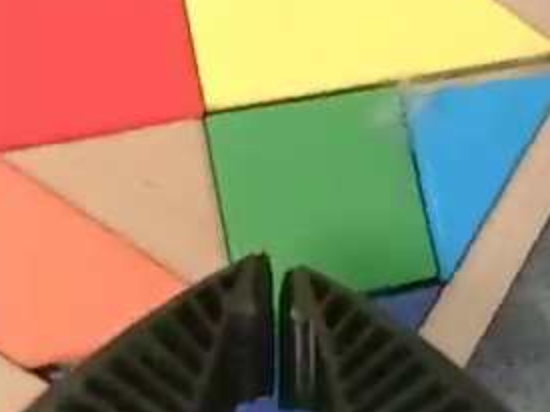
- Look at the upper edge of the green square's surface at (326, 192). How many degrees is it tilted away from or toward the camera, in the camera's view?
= 7° away from the camera
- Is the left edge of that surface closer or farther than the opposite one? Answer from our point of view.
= closer
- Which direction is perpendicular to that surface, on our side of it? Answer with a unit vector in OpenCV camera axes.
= x=0.13, y=-0.11, z=-0.99
